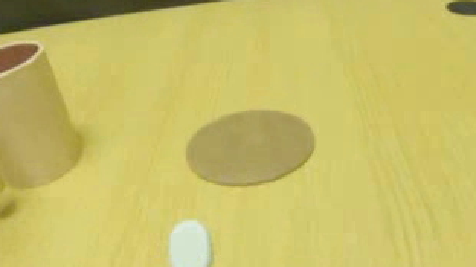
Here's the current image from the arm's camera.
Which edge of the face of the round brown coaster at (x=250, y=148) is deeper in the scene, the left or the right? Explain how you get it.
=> Normal (right, down, forward): [-0.16, -0.81, -0.57]
Result: the left edge
